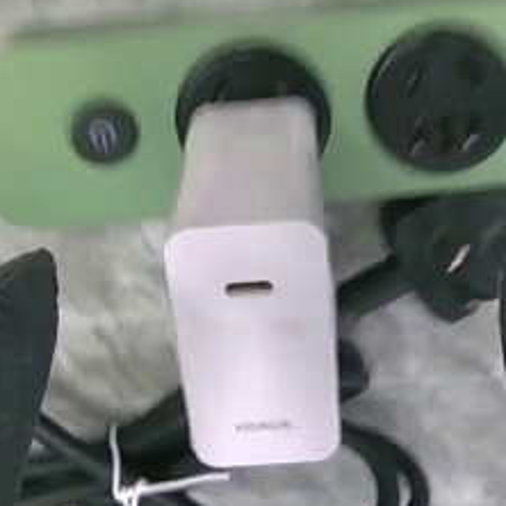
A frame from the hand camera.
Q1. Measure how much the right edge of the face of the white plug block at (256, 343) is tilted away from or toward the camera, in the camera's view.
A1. 1° toward

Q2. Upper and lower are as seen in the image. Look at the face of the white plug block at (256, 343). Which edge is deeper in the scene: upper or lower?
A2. lower

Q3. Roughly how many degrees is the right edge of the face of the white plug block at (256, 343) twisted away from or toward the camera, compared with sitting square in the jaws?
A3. 2° away

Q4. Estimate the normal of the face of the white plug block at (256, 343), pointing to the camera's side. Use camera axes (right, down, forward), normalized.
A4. [-0.02, 0.46, -0.89]

